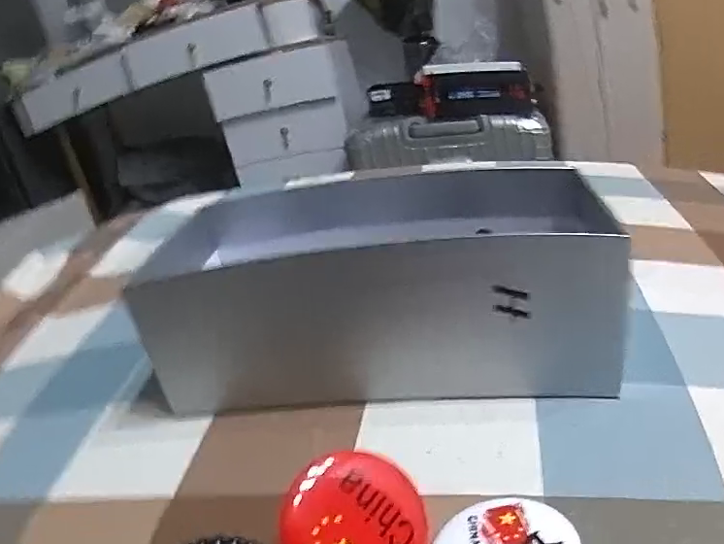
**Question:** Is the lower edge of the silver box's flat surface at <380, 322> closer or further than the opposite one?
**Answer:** Further.

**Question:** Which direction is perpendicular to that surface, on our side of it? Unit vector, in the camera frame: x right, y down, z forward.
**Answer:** [-0.12, 0.40, -0.91]

